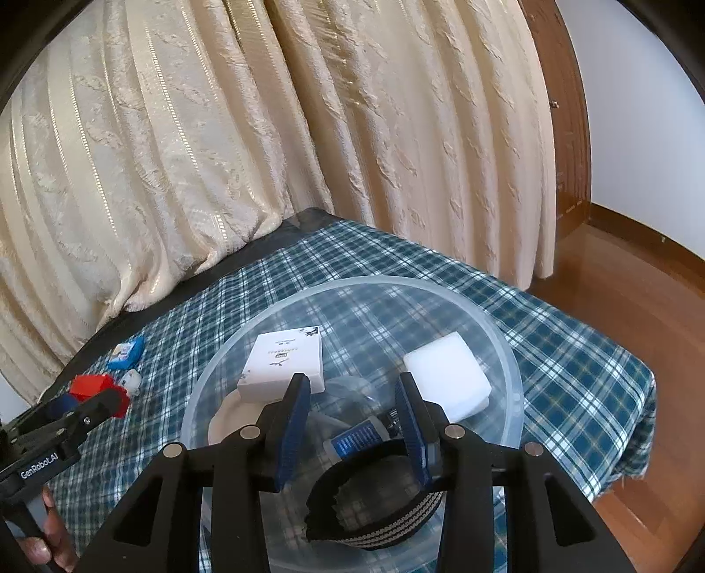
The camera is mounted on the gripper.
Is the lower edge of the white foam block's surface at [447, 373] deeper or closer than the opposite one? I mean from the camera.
Closer
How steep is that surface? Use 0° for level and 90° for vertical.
6 deg
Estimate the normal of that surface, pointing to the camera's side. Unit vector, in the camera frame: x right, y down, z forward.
(-0.35, -0.73, -0.59)
